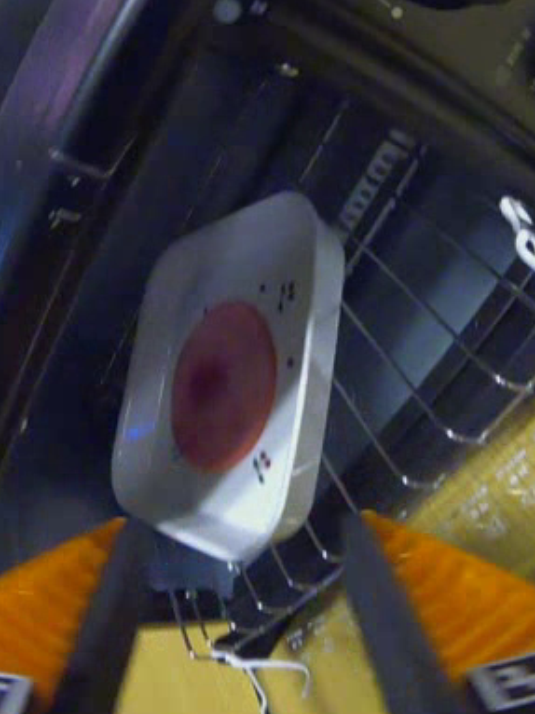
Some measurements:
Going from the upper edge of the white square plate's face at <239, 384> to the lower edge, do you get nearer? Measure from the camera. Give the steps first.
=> Normal (right, down, forward): (-0.78, -0.21, -0.59)
Result: Yes.
